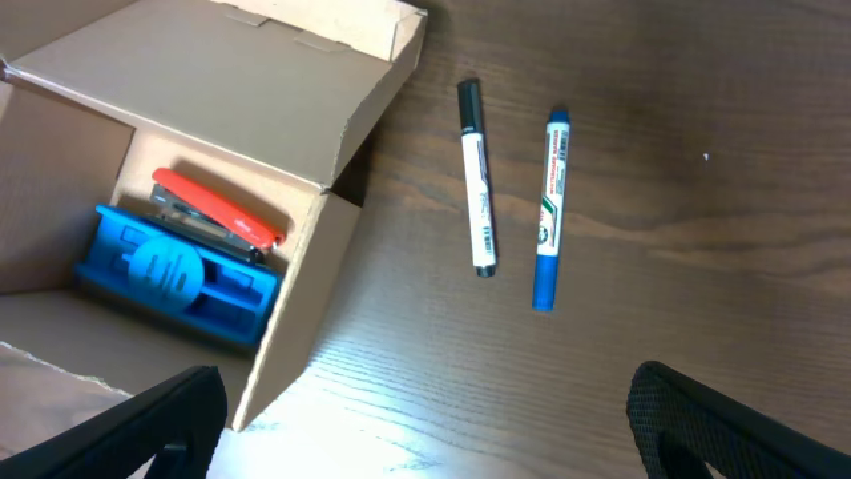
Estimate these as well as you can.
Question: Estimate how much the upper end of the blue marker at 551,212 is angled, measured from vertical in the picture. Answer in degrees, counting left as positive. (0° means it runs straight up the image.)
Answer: -5

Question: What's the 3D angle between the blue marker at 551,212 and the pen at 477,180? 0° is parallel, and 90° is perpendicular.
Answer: 10°

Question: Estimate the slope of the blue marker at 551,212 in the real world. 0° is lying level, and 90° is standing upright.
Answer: 0°

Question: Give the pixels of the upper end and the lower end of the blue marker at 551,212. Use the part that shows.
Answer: 559,111 and 543,311

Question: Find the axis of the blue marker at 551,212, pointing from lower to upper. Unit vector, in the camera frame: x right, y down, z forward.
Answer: x=0.08, y=-1.00, z=0.00

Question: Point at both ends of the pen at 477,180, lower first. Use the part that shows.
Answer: 486,277 and 466,79

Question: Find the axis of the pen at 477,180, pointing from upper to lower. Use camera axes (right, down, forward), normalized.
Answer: x=0.09, y=0.99, z=-0.04

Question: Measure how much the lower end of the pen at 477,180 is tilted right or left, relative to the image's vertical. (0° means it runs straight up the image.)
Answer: 6° right

